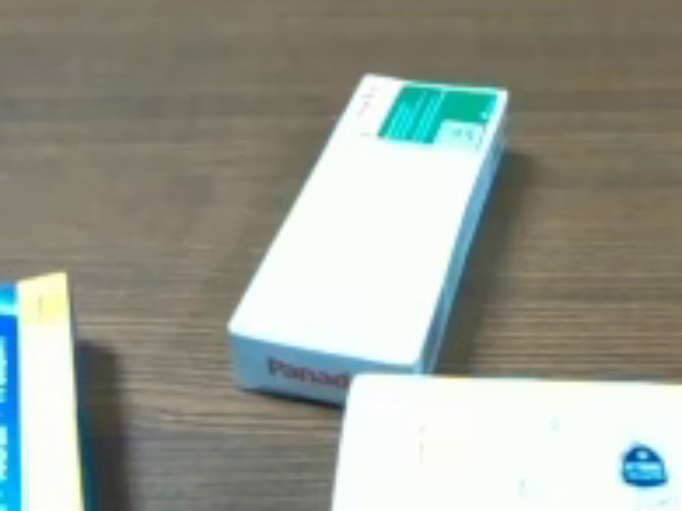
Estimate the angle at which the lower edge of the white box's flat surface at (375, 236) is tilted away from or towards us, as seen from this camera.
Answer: 47 deg towards.
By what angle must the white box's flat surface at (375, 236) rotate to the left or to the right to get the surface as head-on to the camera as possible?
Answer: Turn it 4 deg right.
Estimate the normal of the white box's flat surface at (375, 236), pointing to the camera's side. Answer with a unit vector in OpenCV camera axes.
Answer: (-0.06, -0.72, -0.69)
